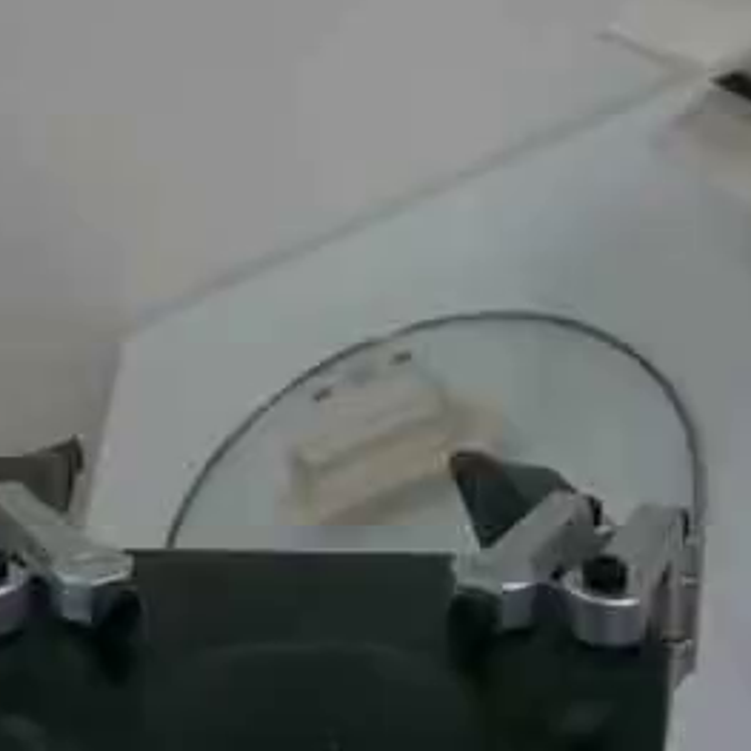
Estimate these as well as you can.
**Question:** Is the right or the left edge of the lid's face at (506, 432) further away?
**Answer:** The left edge

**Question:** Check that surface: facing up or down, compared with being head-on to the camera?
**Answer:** Up

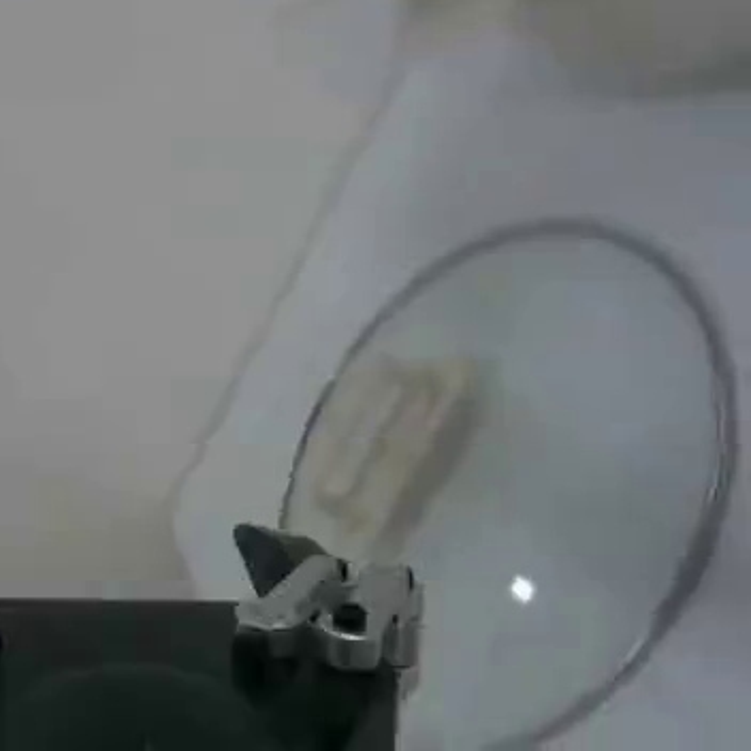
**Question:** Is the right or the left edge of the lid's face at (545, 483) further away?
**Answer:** The left edge

